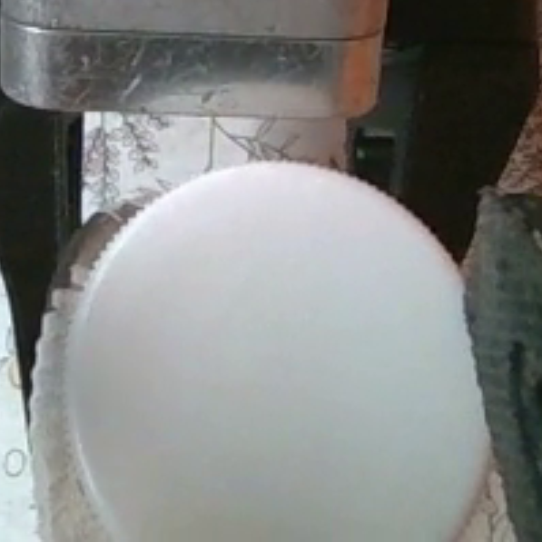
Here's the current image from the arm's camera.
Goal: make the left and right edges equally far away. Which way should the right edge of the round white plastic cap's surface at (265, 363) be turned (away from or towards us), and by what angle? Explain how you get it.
Normal (right, down, forward): x=0.10, y=0.05, z=-0.99
Result: Turn it 5° towards us
